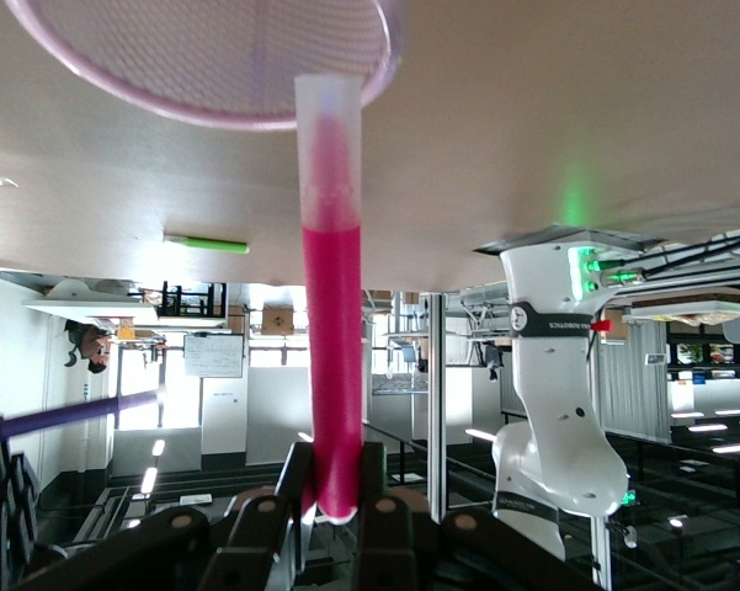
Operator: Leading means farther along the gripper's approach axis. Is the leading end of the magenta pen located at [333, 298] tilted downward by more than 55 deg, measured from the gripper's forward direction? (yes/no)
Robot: yes
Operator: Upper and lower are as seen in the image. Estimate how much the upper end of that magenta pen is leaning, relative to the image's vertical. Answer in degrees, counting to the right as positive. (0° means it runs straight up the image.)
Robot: -1
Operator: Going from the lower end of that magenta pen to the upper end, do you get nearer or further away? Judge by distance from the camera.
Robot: nearer
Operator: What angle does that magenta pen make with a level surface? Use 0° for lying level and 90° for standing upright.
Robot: 61 deg
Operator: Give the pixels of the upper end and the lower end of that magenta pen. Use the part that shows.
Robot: [330, 74] and [337, 522]
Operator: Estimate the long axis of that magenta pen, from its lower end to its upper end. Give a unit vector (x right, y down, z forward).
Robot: (0.01, -0.92, -0.38)
